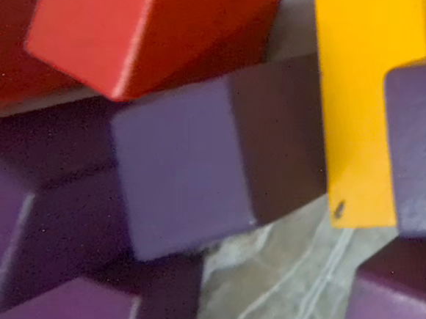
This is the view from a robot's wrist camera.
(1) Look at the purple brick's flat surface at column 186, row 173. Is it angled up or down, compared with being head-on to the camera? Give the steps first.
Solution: Normal (right, down, forward): [-0.77, 0.26, -0.59]
Result: down
